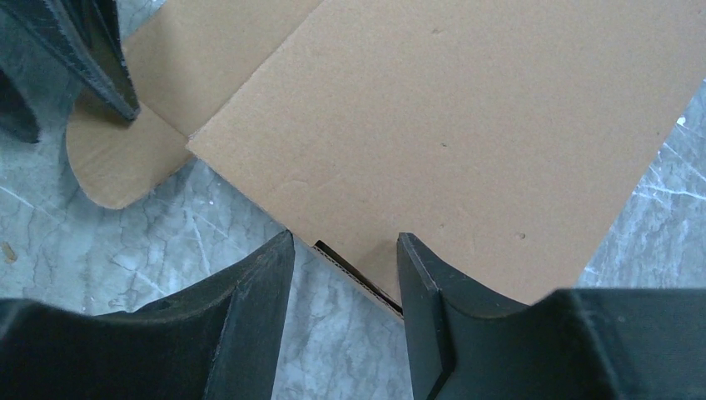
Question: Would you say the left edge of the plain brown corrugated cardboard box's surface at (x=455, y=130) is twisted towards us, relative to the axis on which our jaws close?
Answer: yep

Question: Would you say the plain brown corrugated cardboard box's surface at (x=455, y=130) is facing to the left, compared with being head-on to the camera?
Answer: nope

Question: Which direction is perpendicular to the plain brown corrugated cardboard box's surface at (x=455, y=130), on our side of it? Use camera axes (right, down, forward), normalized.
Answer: [0.24, 0.02, -0.97]

